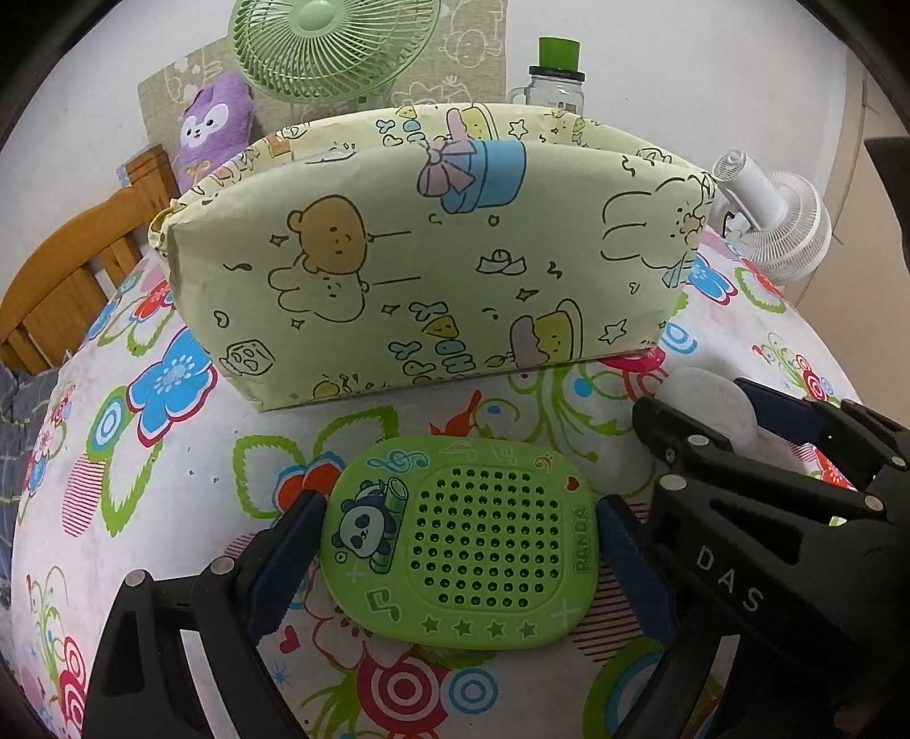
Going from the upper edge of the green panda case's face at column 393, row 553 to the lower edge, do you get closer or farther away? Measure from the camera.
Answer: Closer.
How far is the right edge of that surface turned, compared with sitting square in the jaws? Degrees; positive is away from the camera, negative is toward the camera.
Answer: 0
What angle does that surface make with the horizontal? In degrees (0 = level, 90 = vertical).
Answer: 3°.
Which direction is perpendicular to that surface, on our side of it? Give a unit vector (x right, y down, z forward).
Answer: [0.00, -0.68, -0.73]
